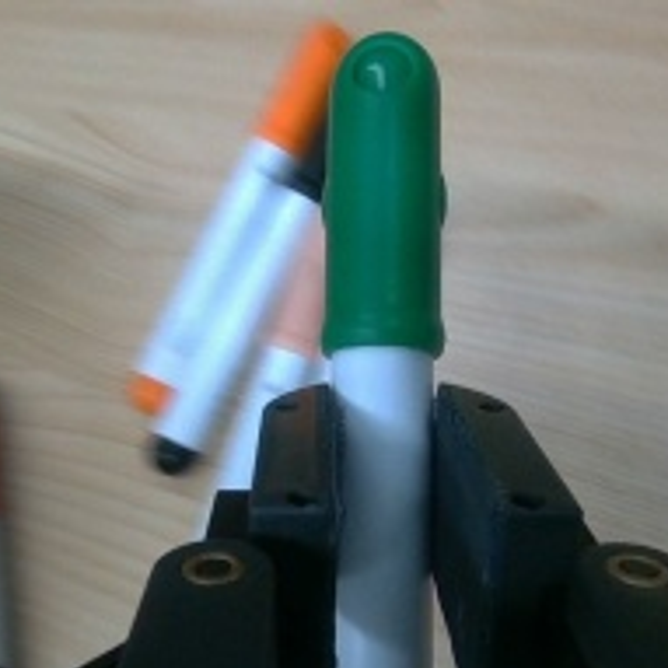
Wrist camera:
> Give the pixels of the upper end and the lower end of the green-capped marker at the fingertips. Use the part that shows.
(385, 32) and (385, 358)
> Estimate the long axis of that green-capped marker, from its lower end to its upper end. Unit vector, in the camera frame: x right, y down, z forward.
[0.00, -1.00, 0.08]
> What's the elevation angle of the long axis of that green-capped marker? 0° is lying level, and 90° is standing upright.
18°.
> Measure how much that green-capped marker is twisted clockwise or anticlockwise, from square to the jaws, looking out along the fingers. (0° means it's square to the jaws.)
0°.
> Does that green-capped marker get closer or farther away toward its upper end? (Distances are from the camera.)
Farther away.
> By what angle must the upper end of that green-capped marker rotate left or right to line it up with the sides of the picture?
0°.
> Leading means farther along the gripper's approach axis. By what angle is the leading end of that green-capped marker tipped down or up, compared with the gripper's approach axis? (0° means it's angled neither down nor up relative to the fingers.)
74° up.
